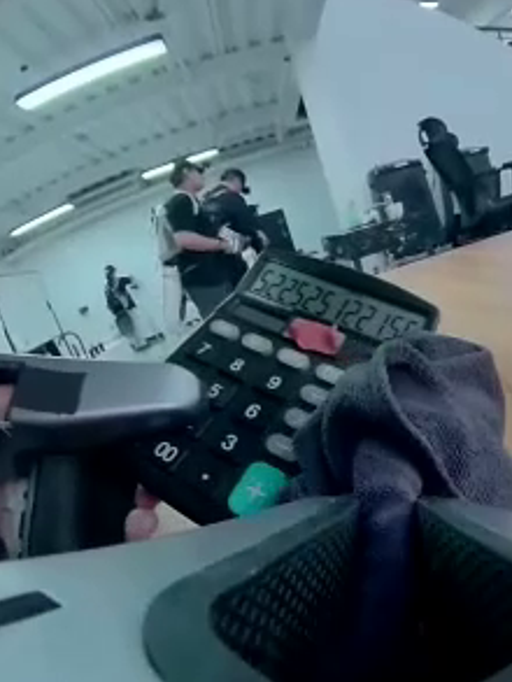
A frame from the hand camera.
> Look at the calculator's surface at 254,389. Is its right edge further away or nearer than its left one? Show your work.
Normal (right, down, forward): x=-0.15, y=-0.64, z=-0.75
Result: Nearer
